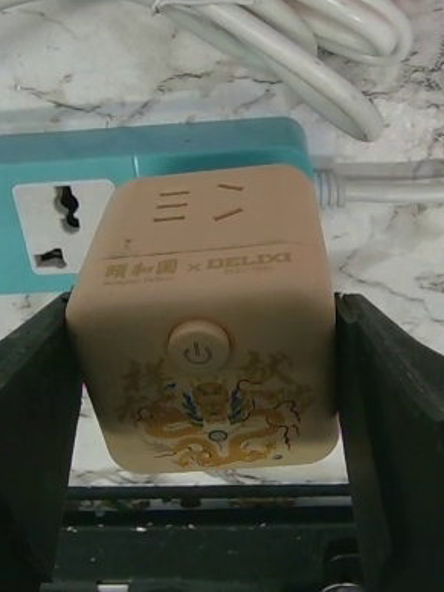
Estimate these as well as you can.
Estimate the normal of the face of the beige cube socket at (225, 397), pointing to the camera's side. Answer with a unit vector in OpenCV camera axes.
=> [-0.04, 0.55, -0.83]
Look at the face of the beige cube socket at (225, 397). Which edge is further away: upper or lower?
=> the lower edge
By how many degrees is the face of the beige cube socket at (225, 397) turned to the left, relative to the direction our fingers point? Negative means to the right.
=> 0
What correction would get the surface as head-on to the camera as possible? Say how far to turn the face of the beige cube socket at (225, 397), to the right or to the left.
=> turn it 3° to the right
